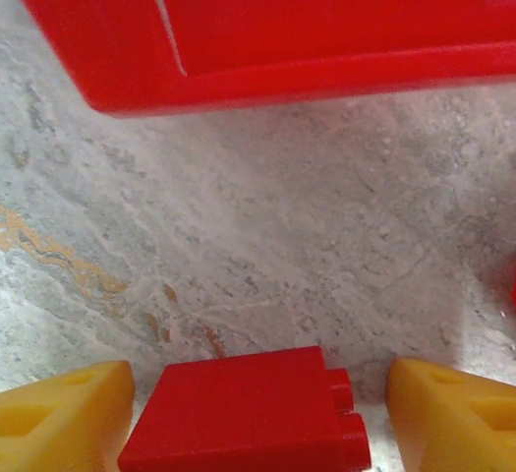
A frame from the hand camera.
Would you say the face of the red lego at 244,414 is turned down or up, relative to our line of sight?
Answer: up
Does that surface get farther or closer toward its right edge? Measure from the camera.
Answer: closer
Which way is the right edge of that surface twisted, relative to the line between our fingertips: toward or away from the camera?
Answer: toward the camera
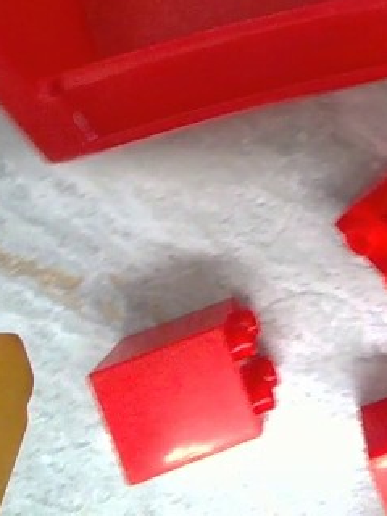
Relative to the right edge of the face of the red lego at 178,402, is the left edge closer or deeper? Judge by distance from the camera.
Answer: deeper
